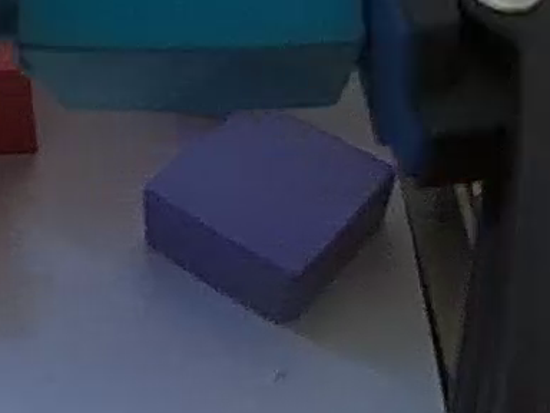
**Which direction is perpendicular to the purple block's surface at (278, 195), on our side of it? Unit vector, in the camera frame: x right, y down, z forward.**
(0.09, -0.56, -0.82)

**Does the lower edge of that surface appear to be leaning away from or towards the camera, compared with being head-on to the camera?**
towards

